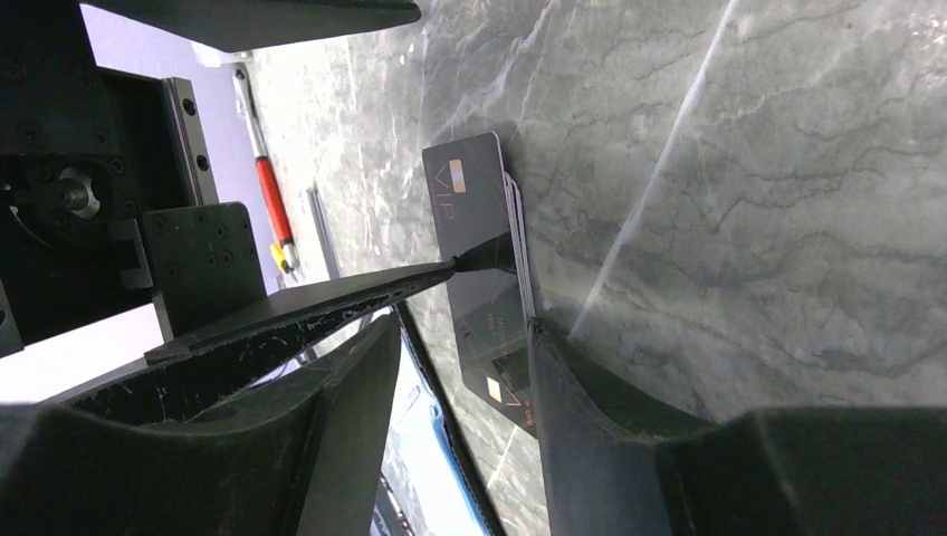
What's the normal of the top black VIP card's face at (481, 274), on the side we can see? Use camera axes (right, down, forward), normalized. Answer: (-0.85, 0.25, -0.45)
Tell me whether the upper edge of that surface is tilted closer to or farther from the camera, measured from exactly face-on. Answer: closer
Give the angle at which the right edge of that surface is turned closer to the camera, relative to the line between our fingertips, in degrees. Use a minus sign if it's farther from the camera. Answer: 57
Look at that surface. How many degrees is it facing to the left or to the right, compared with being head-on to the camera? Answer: left by 61°
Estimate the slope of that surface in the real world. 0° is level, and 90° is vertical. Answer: 1°
